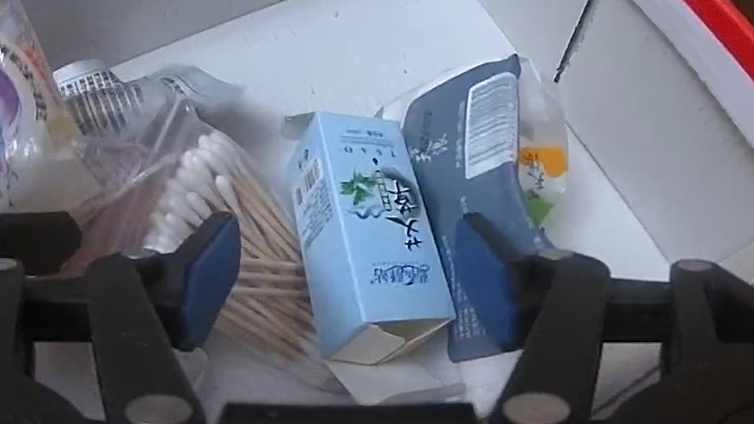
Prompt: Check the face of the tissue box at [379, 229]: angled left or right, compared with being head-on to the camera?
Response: Right.

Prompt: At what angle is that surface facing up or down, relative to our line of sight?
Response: Up by 31°.

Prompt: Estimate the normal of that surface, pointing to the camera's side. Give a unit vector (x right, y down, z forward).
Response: x=0.32, y=-0.51, z=-0.80

